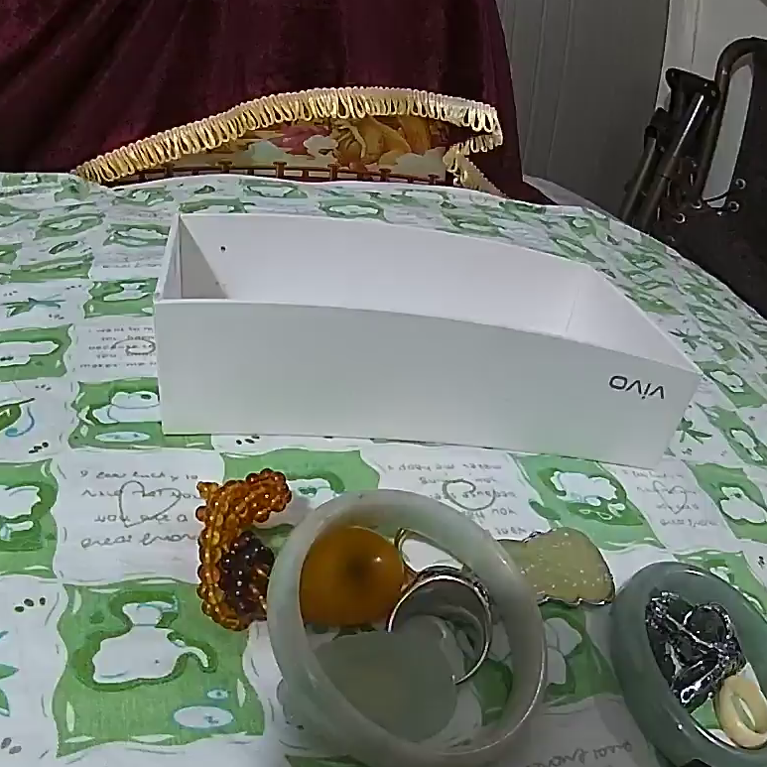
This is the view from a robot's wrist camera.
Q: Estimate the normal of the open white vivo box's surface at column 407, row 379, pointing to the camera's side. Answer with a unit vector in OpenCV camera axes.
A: (0.20, 0.50, -0.84)
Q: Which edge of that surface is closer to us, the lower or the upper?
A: The upper edge.
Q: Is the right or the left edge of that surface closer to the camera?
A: The left edge.
